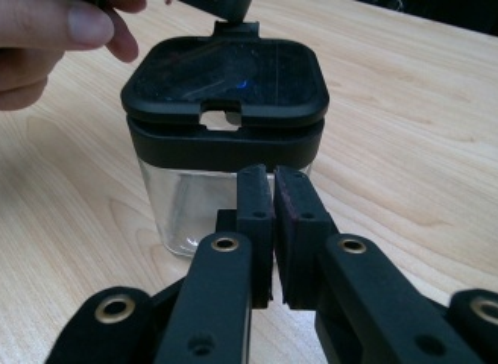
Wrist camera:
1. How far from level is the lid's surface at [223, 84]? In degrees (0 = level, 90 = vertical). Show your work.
Normal (right, down, forward): (0.04, -0.71, -0.70)
Up: (0.02, -0.71, -0.70)
Result: 1°
